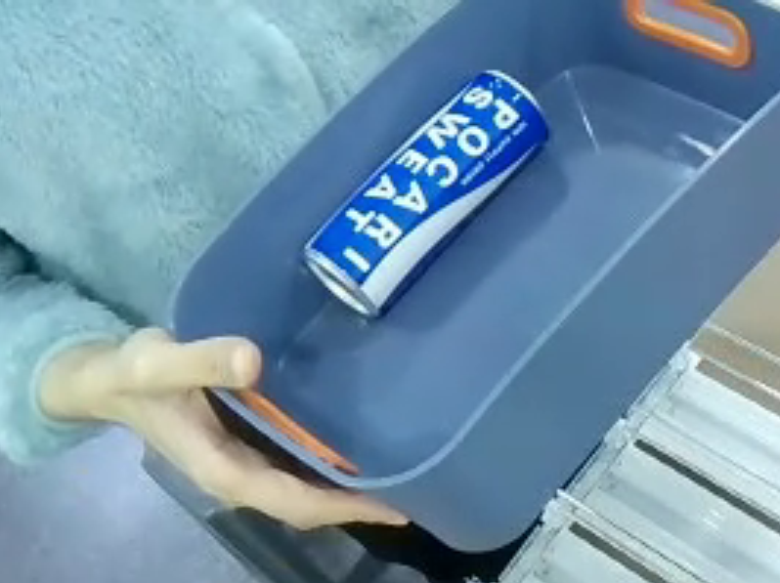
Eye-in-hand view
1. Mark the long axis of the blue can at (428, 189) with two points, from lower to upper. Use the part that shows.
(335, 295) and (526, 88)
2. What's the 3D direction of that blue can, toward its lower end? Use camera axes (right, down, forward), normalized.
x=-0.63, y=0.75, z=-0.20
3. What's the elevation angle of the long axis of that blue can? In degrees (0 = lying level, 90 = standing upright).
1°.
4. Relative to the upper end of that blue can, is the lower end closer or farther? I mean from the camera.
Closer.
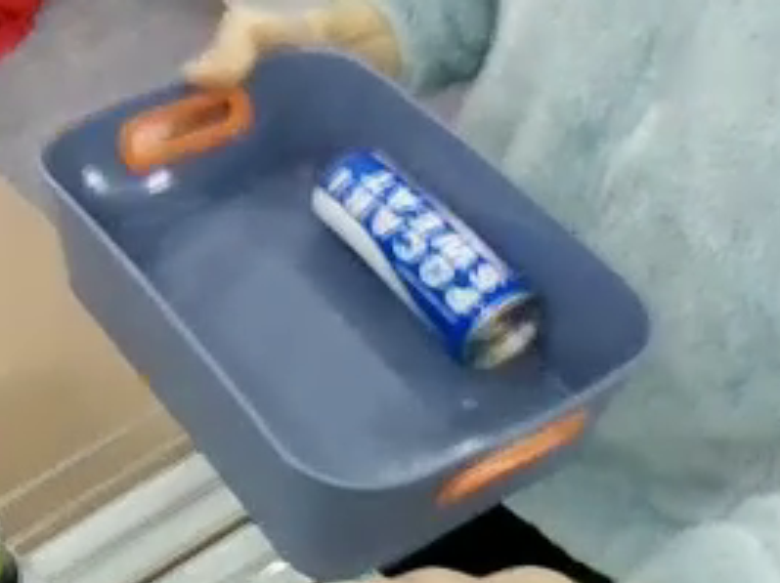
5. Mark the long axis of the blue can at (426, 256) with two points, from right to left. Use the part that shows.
(521, 351) and (327, 165)
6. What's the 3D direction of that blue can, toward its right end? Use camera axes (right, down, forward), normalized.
x=0.61, y=0.63, z=-0.48
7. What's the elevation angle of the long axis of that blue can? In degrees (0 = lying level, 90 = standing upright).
0°.
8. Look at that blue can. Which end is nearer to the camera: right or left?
Right.
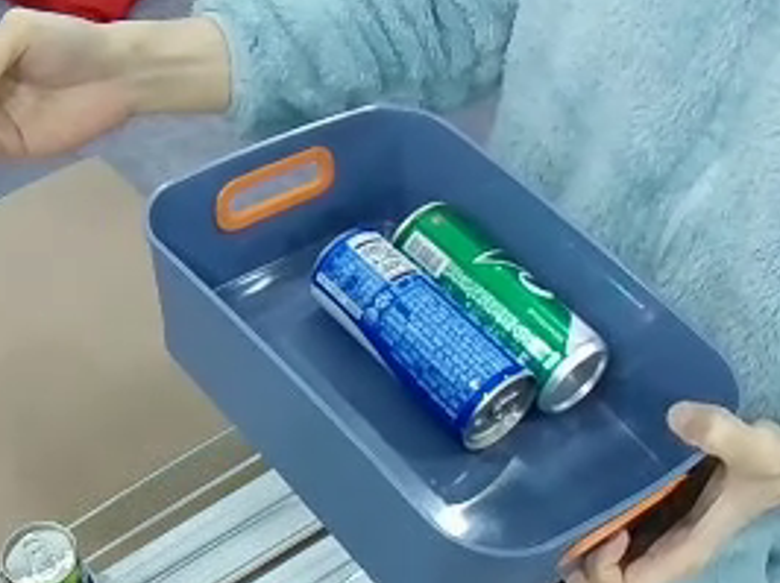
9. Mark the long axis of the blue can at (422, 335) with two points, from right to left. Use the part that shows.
(516, 424) and (326, 248)
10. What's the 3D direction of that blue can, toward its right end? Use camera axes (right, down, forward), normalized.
x=0.65, y=0.59, z=-0.49
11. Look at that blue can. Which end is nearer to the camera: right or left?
Right.
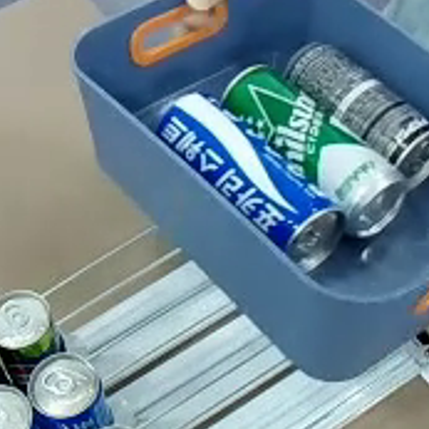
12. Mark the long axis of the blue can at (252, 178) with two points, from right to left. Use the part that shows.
(334, 249) and (169, 109)
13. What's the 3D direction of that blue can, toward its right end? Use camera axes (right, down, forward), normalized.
x=0.71, y=0.62, z=-0.33
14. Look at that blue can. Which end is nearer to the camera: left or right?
Right.
